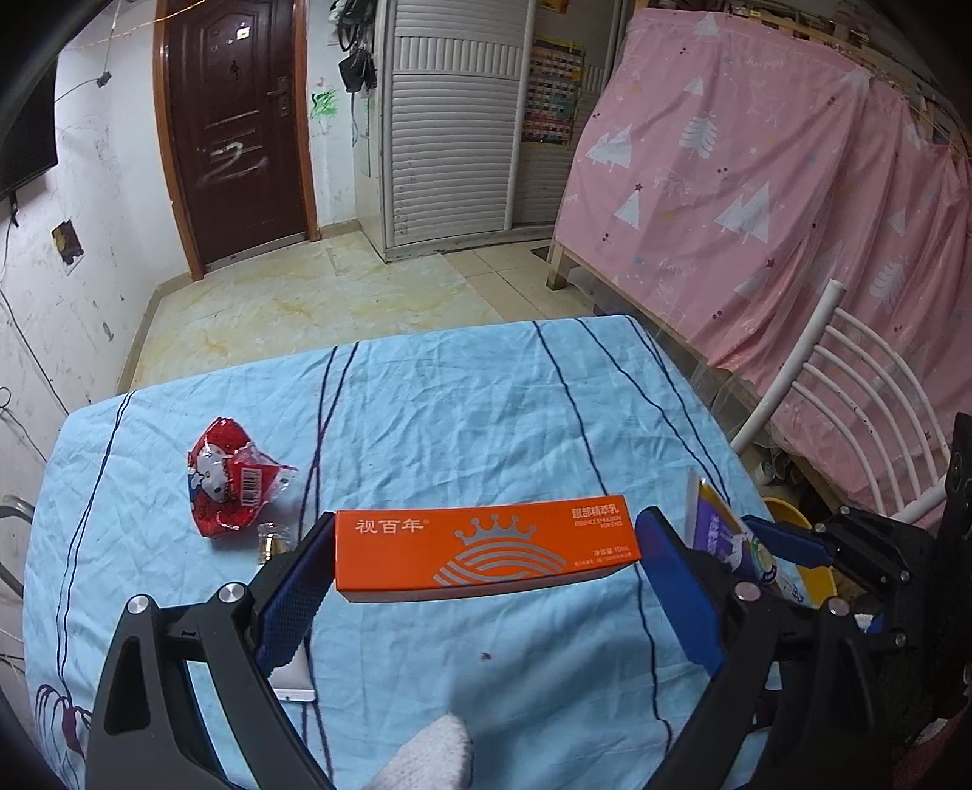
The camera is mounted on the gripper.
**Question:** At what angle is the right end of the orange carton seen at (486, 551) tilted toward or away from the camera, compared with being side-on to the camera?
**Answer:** away by 13°

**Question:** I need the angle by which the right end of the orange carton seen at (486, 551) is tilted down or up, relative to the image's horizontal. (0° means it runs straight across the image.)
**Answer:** up by 5°

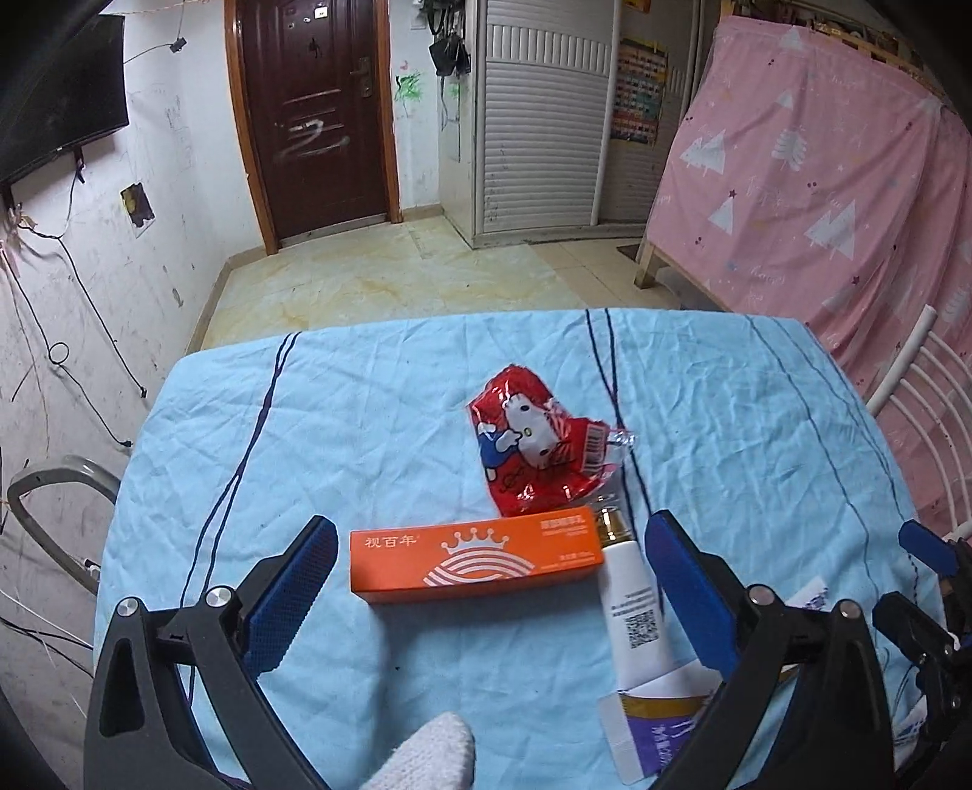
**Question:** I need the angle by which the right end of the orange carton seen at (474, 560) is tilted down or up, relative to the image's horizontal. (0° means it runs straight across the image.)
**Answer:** up by 8°

